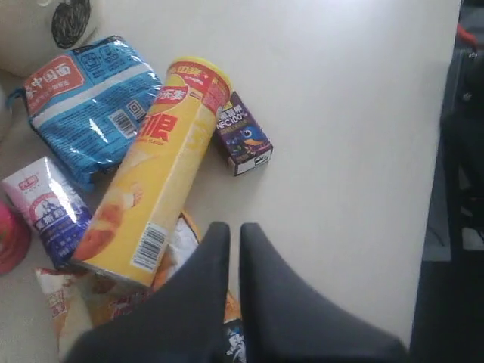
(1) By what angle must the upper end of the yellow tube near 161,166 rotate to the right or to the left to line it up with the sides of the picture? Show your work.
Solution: Ends: upper 208,62; lower 109,277
Result: Turn it 25° to the left
